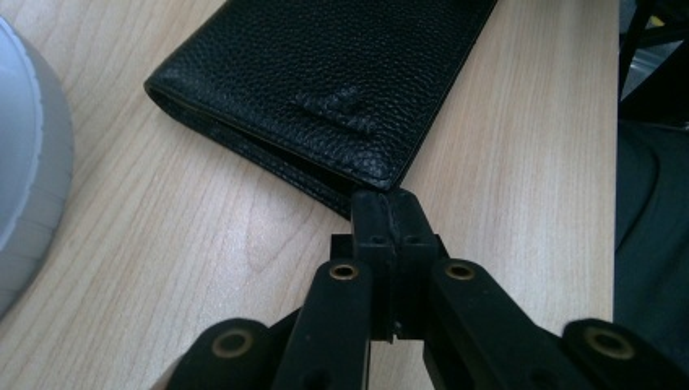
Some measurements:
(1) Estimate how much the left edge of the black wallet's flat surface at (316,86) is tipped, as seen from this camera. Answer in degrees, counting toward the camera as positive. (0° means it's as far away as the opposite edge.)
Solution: 6
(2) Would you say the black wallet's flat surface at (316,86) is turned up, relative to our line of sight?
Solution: yes
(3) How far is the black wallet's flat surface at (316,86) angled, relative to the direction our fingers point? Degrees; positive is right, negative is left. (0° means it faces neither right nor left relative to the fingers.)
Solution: 11
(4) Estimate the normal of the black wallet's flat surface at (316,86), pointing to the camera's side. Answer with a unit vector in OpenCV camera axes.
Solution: x=0.15, y=-0.37, z=-0.92
